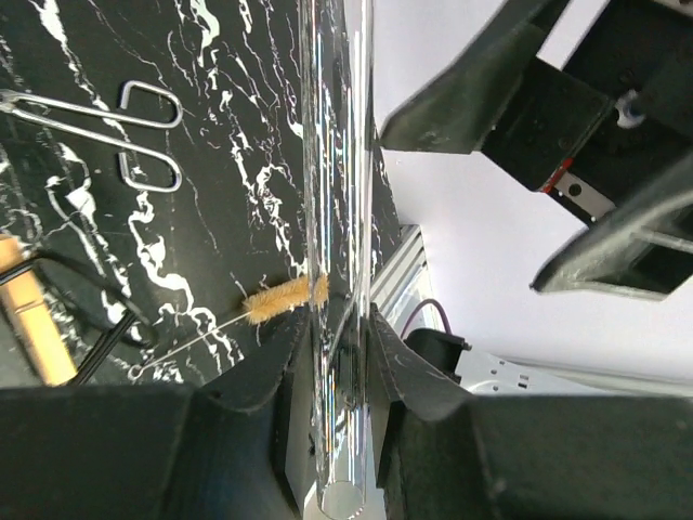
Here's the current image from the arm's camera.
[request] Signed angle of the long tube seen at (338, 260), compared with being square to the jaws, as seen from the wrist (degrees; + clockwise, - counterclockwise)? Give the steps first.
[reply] Ends: upper (332, 0); lower (345, 519)
Axis, lower to upper (right, down, forward): [-0.02, -0.98, -0.22]
Fingers: [0.01, -0.76, 0.66]
Result: -2
